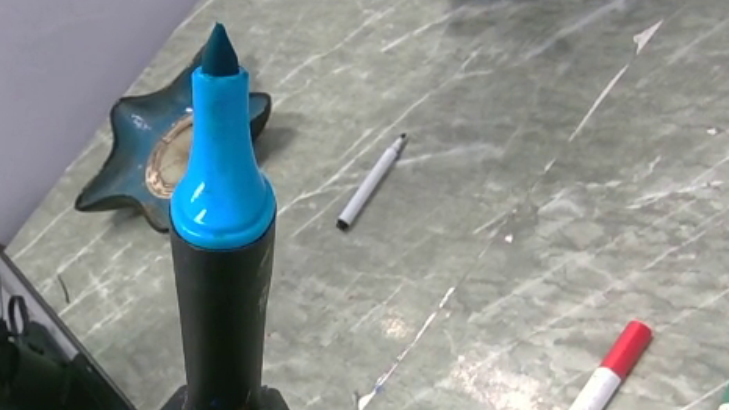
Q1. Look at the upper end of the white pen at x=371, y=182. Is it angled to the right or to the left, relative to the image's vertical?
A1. to the right

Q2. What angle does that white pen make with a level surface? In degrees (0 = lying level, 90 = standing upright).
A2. 2°

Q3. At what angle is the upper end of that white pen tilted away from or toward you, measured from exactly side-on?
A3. away from me by 22°

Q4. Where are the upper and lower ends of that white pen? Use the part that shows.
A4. x=405, y=134 and x=339, y=228

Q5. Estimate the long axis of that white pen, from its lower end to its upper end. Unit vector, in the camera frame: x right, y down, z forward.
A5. x=0.54, y=-0.77, z=0.33

